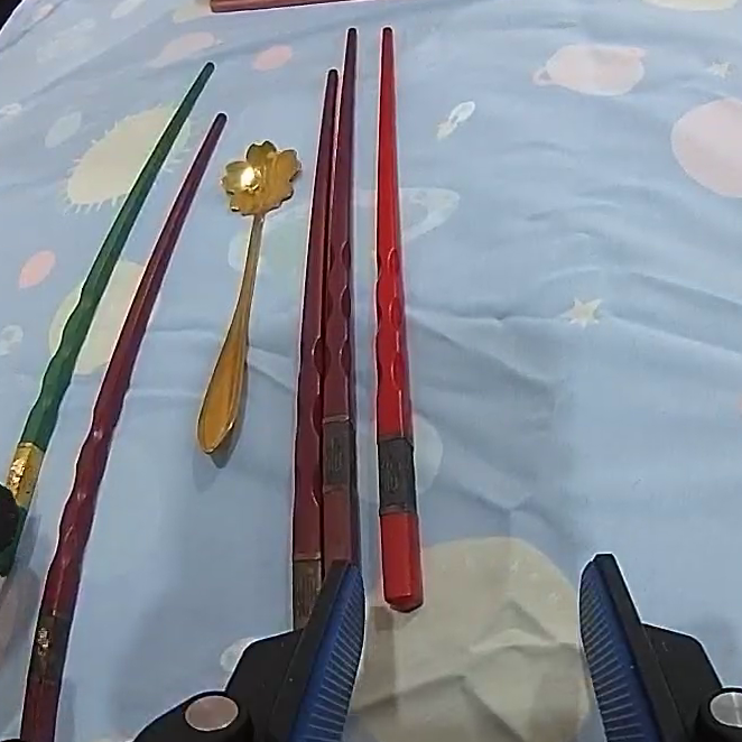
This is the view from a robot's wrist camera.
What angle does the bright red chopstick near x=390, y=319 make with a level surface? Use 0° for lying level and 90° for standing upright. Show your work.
Ends: lower x=403, y=612; upper x=387, y=28
Axis, upper to lower (right, down, forward): [0.01, 0.82, -0.57]
Up: [-0.28, -0.54, -0.79]
Result: 0°

